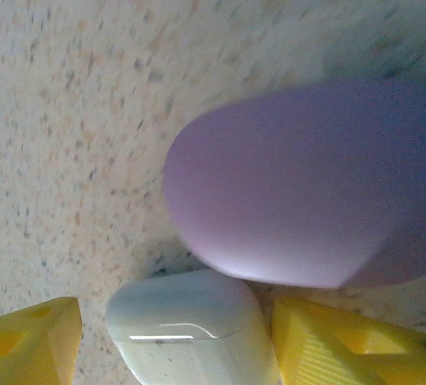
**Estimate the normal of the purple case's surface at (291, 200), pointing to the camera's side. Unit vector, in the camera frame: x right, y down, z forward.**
[-0.43, 0.28, -0.86]

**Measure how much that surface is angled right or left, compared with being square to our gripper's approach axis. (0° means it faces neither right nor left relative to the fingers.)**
33 deg left

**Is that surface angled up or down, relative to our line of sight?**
Down

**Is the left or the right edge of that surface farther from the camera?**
Left

